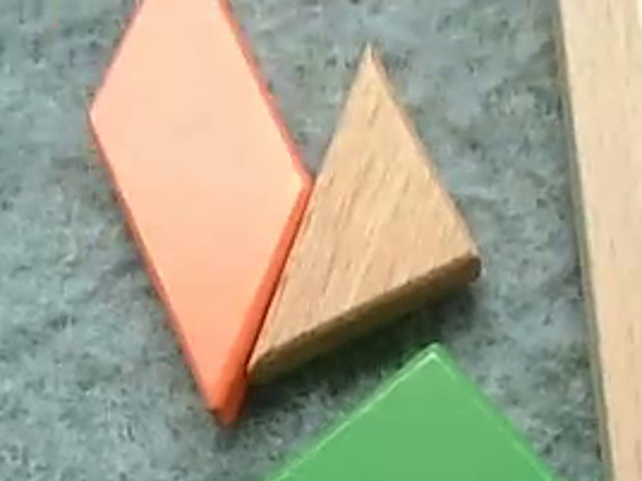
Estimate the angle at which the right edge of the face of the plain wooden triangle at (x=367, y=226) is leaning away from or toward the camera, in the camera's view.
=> 8° toward.
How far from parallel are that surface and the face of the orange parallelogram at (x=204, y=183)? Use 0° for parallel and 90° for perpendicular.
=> 1°.
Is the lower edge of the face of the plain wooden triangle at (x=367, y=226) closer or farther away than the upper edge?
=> Closer.
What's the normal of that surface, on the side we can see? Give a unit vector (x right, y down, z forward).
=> [-0.16, -0.42, -0.89]
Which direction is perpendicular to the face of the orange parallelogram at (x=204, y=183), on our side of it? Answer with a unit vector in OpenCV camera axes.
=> [-0.15, -0.42, -0.89]
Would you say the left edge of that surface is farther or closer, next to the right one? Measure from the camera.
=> Farther.
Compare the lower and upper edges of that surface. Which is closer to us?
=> Lower.
